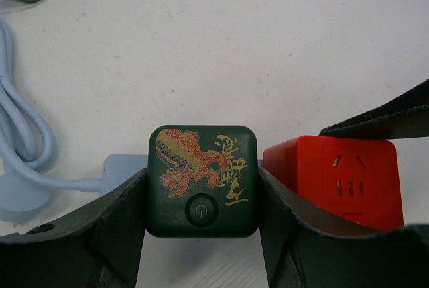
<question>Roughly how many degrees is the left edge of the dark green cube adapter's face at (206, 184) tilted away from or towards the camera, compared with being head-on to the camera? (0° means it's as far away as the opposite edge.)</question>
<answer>away by 2 degrees</answer>
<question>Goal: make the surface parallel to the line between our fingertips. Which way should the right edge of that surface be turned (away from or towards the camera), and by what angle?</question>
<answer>0 degrees</answer>
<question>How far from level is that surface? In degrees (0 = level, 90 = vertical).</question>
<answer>13 degrees</answer>
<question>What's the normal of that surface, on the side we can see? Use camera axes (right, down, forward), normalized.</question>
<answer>[0.00, -0.21, -0.98]</answer>
